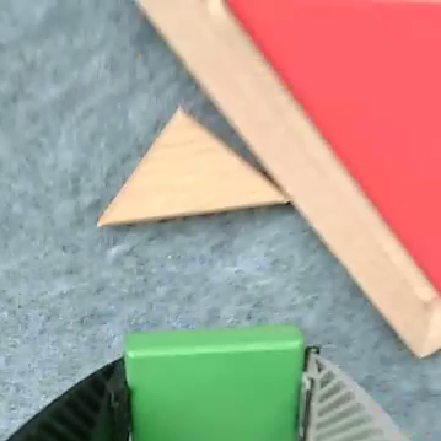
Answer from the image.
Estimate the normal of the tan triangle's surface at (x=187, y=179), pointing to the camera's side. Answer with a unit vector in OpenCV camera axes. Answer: [0.06, 0.32, -0.95]
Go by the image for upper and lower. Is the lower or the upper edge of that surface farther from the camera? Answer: Lower.
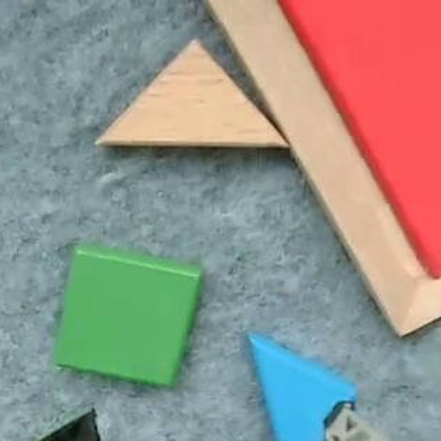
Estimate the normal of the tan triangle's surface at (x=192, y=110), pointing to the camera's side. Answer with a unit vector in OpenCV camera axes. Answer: [0.08, 0.17, -0.98]
